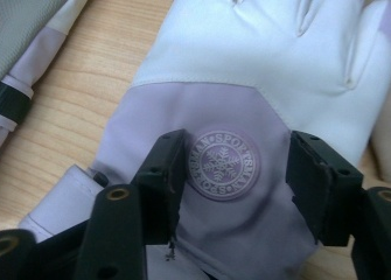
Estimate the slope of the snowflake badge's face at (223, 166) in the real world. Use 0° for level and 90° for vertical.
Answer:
15 degrees
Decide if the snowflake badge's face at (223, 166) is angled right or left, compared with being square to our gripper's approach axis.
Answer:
left
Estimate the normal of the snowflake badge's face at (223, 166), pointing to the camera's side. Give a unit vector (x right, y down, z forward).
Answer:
x=-0.21, y=-0.07, z=-0.98
